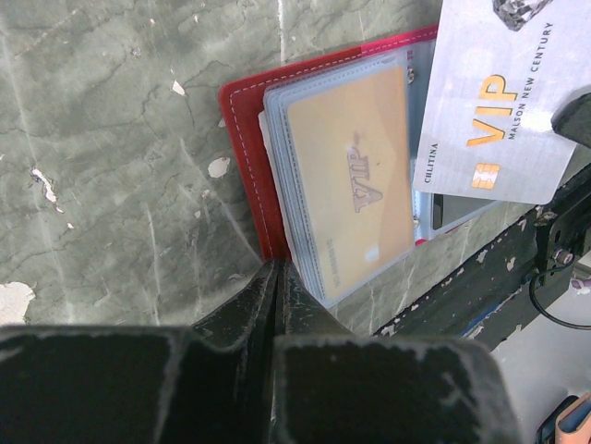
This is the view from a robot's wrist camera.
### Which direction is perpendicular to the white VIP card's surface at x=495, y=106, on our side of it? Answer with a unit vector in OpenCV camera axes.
(-0.29, 0.54, -0.79)

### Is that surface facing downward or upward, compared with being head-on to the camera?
Down

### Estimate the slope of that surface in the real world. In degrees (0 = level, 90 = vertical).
46°

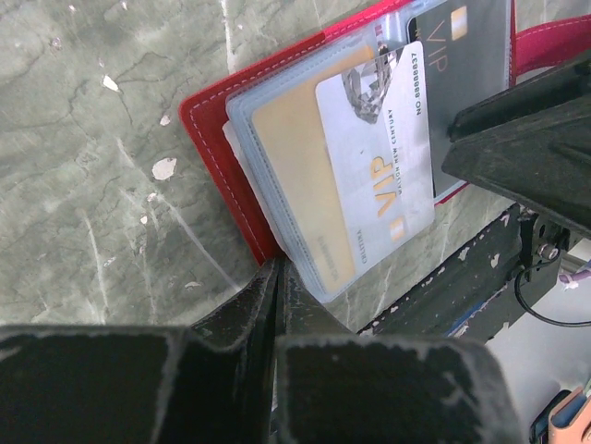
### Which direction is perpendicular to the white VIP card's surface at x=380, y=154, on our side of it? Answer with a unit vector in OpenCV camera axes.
(0.53, 0.32, -0.78)

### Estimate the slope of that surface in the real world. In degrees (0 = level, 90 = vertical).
3°

